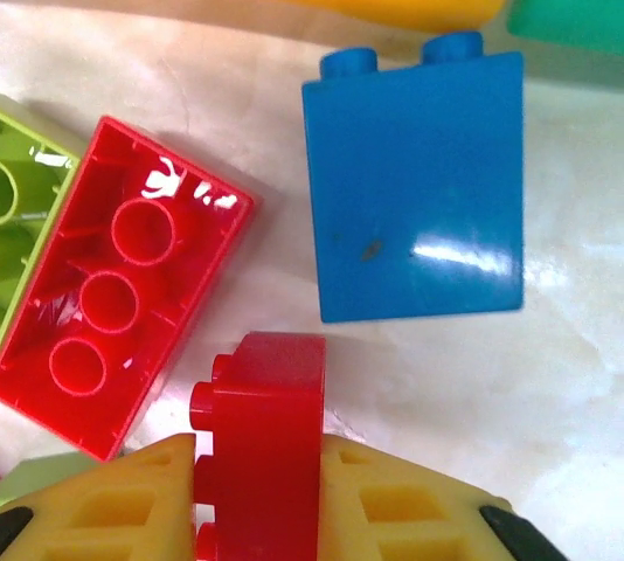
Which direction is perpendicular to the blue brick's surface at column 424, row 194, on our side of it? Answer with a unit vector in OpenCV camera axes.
[-0.02, 0.16, -0.99]
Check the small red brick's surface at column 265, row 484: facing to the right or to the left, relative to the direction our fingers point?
Left.
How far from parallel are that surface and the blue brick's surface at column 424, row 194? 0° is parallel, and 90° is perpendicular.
2 deg.
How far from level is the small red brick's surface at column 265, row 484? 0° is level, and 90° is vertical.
1 deg.
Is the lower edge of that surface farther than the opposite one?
Yes.
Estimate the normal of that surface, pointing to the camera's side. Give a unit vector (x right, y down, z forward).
[-0.03, 0.20, -0.98]
